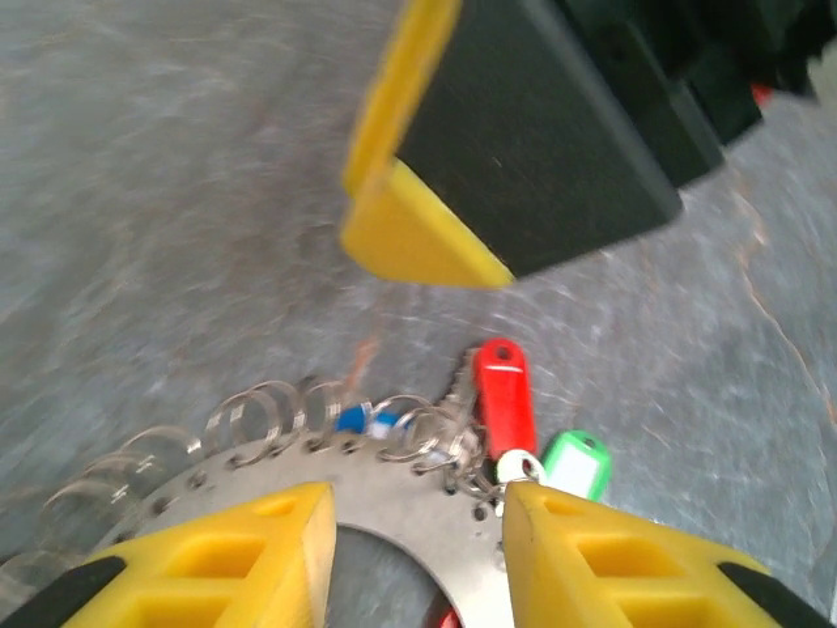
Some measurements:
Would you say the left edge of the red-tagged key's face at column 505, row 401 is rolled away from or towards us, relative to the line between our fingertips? towards
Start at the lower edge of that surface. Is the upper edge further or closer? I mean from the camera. further
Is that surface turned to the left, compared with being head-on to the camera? no
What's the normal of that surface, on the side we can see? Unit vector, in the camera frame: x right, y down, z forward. [0.34, -0.44, -0.83]
